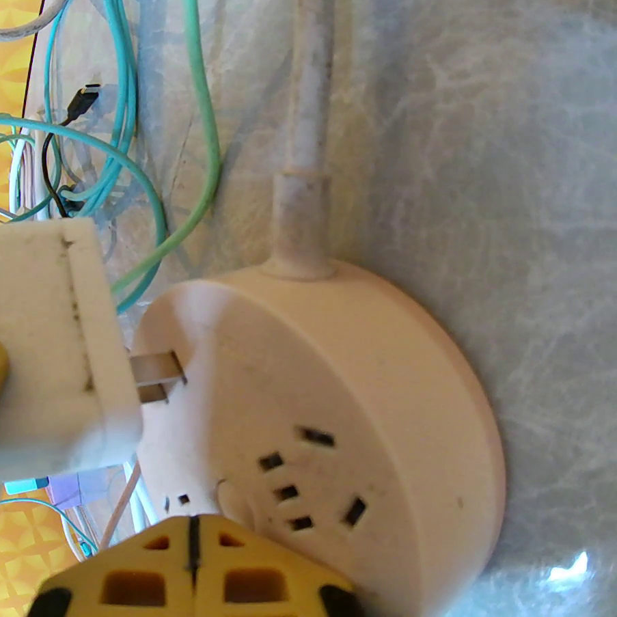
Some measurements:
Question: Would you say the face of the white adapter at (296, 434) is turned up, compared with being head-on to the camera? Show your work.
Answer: Normal (right, down, forward): [-0.67, 0.19, -0.71]
Result: no

